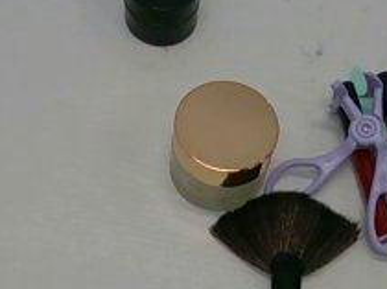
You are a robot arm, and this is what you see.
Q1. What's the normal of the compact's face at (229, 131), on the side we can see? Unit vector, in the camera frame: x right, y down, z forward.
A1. (0.08, -0.49, -0.87)

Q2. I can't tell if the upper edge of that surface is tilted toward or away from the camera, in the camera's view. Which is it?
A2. away

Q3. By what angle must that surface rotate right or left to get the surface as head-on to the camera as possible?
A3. turn it 8° left

